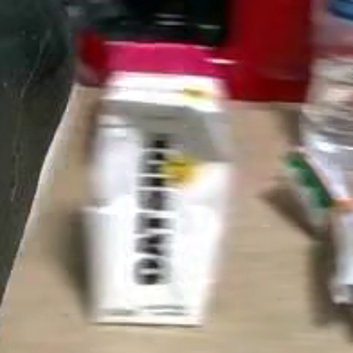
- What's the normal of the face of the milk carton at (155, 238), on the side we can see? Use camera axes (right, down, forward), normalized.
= (0.05, 0.28, -0.96)
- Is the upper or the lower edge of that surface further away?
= lower
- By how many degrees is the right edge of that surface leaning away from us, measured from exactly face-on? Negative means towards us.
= 2
